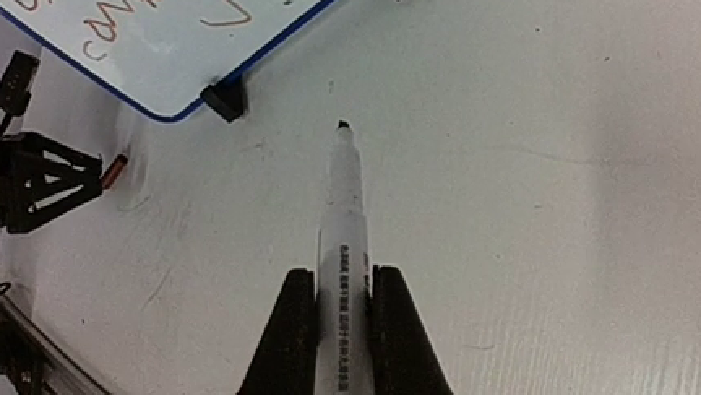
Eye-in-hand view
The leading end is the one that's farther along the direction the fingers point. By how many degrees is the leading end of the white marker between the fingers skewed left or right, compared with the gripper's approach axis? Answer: right by 1 degree
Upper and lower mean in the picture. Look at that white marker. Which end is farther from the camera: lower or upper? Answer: the upper end
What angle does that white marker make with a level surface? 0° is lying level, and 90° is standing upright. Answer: 34 degrees
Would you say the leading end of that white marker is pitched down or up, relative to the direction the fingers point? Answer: down
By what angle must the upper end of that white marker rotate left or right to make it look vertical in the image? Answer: turn it left by 1 degree
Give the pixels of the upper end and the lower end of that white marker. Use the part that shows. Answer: (346, 122) and (341, 394)
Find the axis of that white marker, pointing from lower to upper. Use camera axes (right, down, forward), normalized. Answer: [0.00, -0.60, 0.80]
